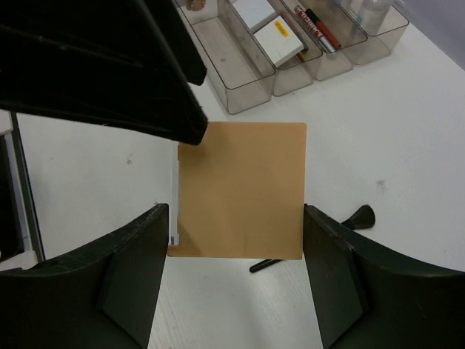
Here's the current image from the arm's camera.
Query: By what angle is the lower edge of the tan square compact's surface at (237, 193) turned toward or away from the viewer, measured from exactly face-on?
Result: away by 9°
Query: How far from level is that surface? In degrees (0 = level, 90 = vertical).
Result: 30°
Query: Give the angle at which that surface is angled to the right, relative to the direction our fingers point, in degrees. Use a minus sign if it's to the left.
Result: -5
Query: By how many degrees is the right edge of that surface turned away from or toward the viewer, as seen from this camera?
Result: toward by 4°
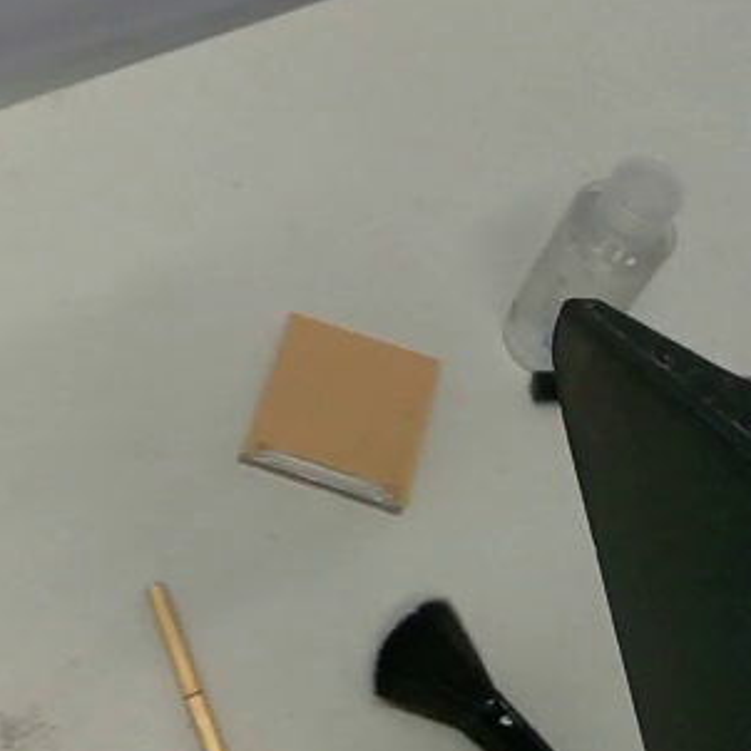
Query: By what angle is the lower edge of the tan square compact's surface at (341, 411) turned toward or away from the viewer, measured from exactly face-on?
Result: toward by 24°
